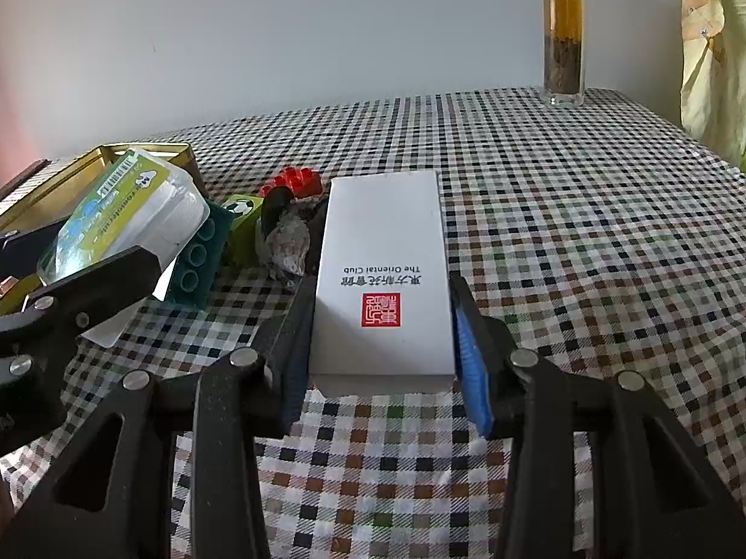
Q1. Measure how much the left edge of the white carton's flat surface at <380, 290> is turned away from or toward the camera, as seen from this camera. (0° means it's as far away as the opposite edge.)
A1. Away from the camera by 8°.

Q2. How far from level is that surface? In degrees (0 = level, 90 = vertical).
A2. 17°.

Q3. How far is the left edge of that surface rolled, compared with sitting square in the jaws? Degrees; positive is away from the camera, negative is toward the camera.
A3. 7

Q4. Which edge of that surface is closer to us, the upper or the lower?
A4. The lower edge.

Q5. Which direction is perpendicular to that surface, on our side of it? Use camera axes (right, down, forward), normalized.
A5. (-0.13, -0.48, -0.87)

